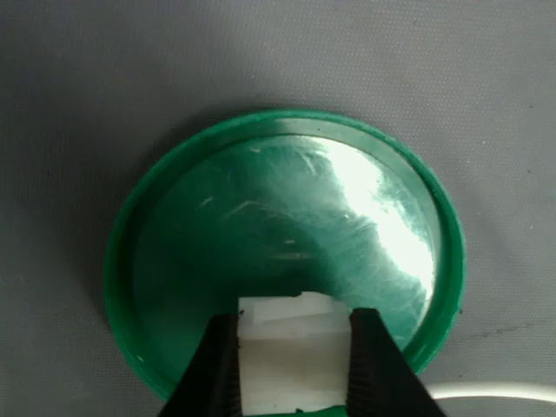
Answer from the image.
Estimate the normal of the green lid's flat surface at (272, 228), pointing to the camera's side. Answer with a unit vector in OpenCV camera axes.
x=0.04, y=0.32, z=-0.95
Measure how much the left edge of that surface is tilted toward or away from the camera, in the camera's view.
2° toward
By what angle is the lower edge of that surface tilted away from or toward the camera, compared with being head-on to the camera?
21° away
